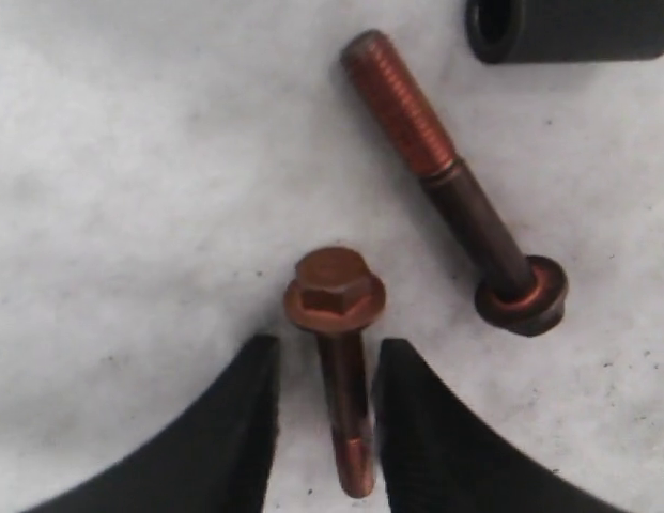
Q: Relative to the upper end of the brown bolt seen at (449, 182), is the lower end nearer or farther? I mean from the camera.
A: Farther
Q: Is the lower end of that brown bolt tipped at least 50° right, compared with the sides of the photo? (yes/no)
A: No
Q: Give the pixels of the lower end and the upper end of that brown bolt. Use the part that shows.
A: (543, 333) and (359, 35)
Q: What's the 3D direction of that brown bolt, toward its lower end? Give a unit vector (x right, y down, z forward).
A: (0.55, 0.65, 0.52)
